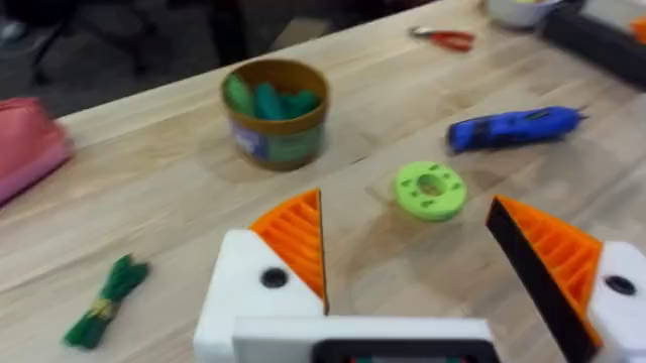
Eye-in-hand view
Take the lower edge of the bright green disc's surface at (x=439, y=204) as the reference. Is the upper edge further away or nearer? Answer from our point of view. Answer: further away
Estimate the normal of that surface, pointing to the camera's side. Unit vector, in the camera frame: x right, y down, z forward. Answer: (0.02, -0.63, -0.77)
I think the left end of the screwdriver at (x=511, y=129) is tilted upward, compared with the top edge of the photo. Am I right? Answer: no
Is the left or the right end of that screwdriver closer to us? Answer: left
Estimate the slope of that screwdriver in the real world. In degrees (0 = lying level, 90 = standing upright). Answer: 3°
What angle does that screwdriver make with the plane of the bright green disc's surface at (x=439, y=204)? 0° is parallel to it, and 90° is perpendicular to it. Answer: 2°
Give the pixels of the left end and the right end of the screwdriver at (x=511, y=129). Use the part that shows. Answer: (x=446, y=139) and (x=586, y=117)
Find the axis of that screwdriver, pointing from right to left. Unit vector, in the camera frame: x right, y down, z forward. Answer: (-0.98, 0.16, -0.10)
